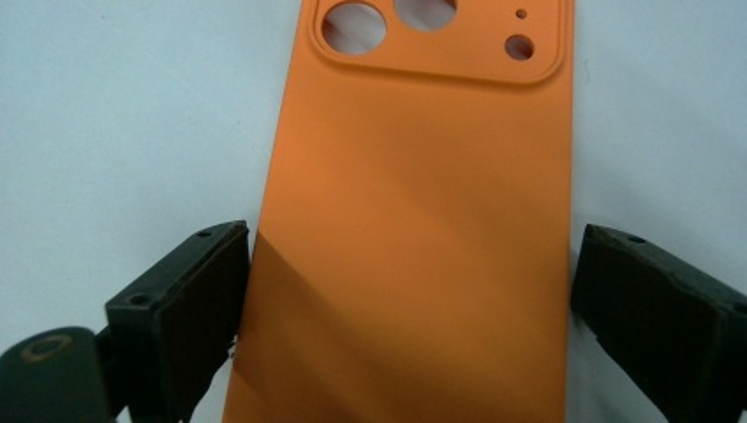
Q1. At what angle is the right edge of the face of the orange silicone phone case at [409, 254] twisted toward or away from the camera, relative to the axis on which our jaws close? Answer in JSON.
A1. {"direction": "toward", "degrees": 1}

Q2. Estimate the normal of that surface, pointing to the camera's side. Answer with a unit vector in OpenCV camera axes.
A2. [-0.02, -0.17, -0.98]

